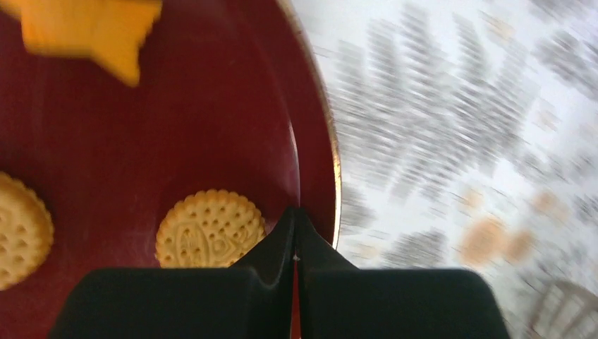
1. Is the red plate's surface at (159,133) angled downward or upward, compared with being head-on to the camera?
Down
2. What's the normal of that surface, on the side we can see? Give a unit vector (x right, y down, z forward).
[0.25, 0.27, -0.93]
